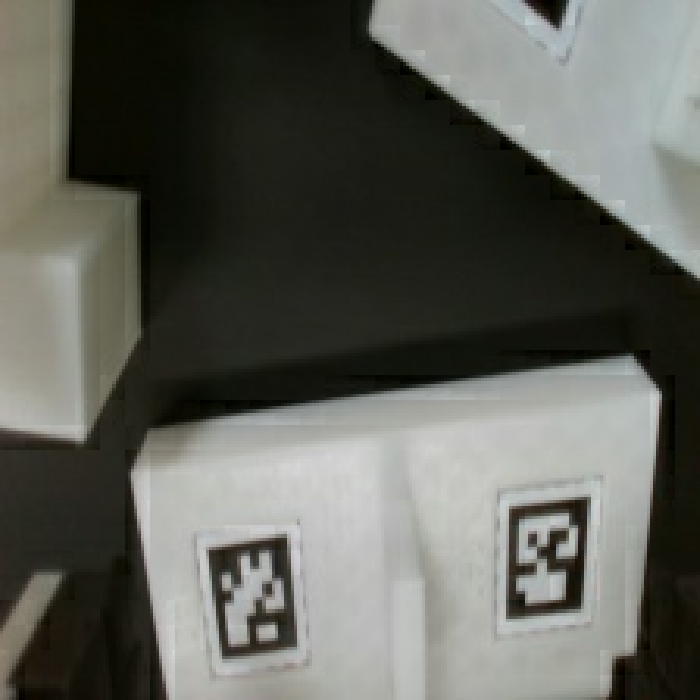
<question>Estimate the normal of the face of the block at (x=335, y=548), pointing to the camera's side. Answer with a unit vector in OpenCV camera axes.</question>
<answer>[0.02, 0.36, -0.93]</answer>
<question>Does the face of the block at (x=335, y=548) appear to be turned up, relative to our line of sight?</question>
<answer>No.</answer>
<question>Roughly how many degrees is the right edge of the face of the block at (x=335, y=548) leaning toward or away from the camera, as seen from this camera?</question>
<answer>0°.</answer>
